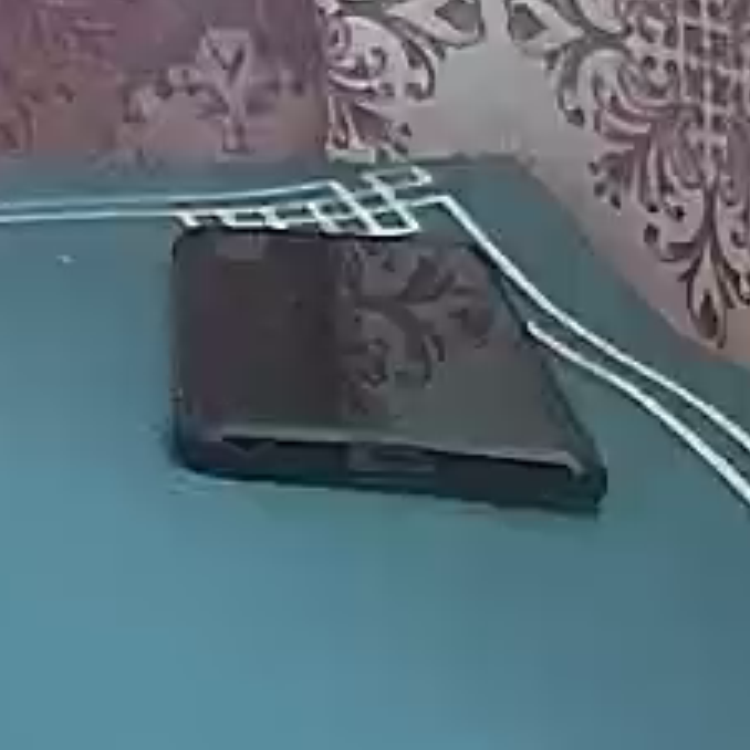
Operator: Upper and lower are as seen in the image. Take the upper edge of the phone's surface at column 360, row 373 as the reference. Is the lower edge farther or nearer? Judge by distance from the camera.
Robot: nearer
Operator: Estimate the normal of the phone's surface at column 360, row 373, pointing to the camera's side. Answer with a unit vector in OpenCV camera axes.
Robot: (0.04, -0.96, -0.29)
